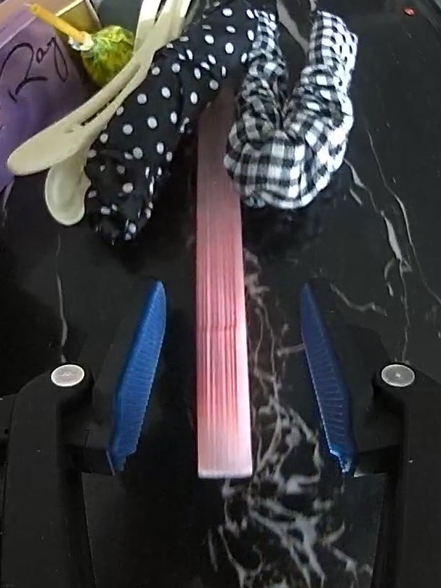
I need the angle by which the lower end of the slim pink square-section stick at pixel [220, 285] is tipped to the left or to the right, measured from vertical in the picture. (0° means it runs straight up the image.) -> right by 2 deg
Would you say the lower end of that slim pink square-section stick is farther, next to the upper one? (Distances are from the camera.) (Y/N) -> N
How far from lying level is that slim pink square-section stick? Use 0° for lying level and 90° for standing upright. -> 4 deg
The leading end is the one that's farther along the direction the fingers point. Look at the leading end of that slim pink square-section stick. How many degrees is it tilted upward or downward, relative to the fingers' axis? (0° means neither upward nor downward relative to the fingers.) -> up by 44 deg
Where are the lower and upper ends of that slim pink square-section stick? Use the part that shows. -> [229, 477] and [212, 90]
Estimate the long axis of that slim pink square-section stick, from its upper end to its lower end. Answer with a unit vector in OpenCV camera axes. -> (0.04, 0.96, -0.26)
